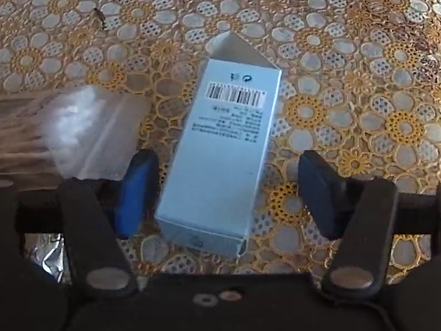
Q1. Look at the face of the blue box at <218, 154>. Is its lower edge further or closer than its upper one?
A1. Closer.

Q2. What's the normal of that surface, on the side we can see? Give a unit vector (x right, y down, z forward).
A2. [0.01, -0.42, -0.91]

